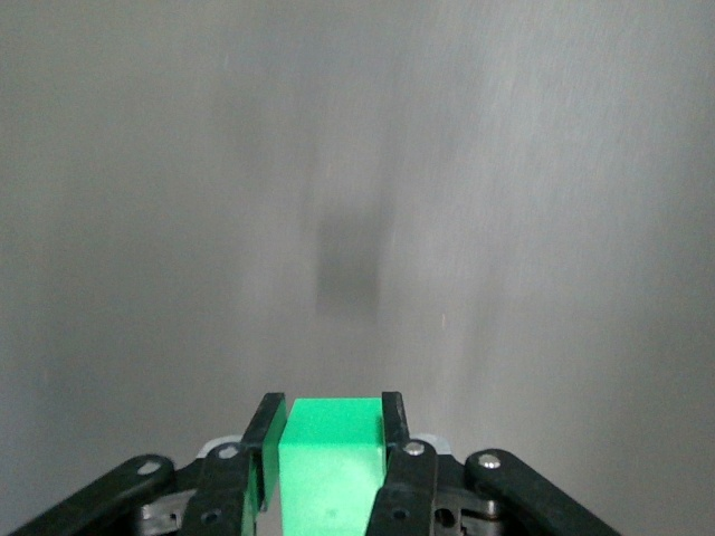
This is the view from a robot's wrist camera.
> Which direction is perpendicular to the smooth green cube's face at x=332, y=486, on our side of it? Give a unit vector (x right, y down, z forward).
[-0.02, 0.07, -1.00]
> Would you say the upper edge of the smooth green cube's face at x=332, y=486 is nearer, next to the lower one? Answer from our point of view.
Yes.
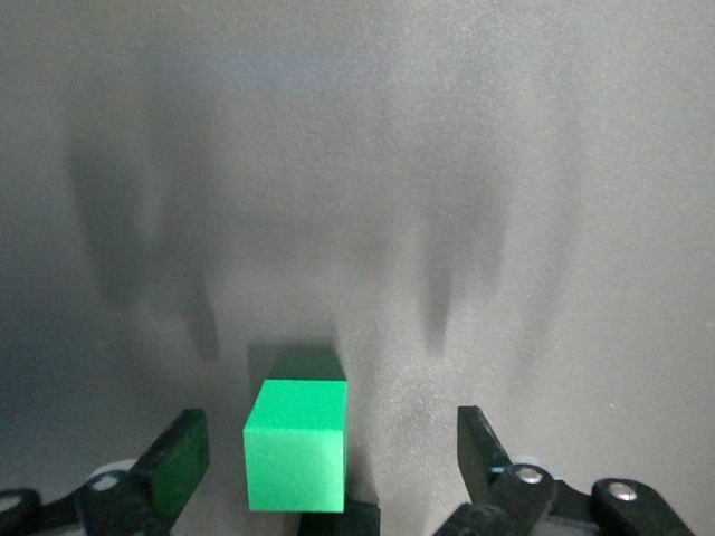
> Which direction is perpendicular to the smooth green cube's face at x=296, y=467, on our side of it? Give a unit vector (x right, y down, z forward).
[0.00, 0.18, -0.98]
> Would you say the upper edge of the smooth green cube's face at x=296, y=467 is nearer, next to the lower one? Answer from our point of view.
Yes.
